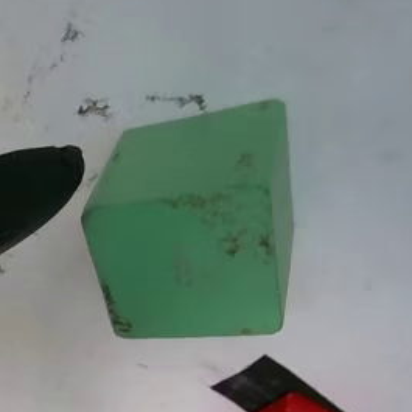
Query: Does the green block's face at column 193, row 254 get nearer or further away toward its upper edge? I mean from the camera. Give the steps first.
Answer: Normal (right, down, forward): [-0.10, 0.51, -0.86]
Result: Nearer
